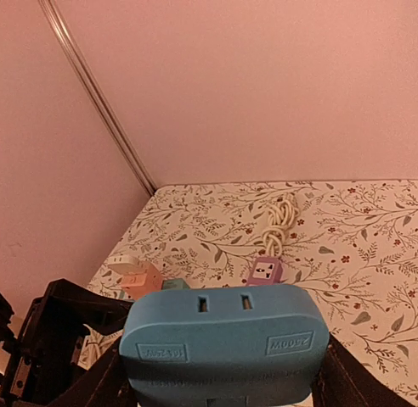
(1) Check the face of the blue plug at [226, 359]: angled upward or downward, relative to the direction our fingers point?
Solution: up
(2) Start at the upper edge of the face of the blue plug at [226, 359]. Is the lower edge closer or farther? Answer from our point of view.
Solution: farther
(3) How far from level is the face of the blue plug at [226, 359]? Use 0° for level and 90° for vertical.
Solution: 69 deg
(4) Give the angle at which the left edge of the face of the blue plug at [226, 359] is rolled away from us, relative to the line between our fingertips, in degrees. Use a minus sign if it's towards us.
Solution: -3
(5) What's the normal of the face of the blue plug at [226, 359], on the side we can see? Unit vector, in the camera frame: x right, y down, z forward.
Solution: (0.02, 0.26, -0.97)
